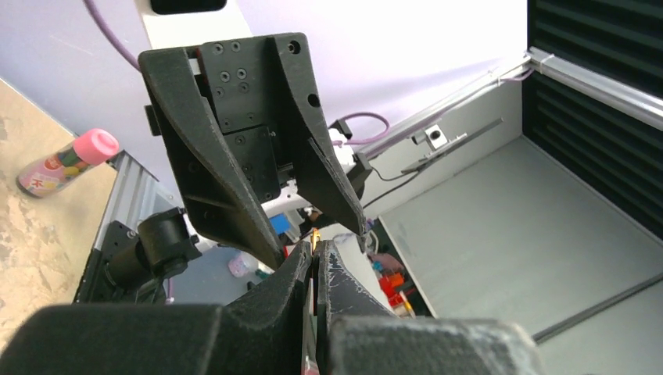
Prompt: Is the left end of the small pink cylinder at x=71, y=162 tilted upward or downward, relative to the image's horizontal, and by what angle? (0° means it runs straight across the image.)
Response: 31 deg down

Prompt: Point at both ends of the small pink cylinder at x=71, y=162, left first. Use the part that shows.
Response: x=22, y=190 and x=113, y=136

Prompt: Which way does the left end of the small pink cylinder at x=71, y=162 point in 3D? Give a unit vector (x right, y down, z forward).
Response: [-0.87, 0.50, 0.04]

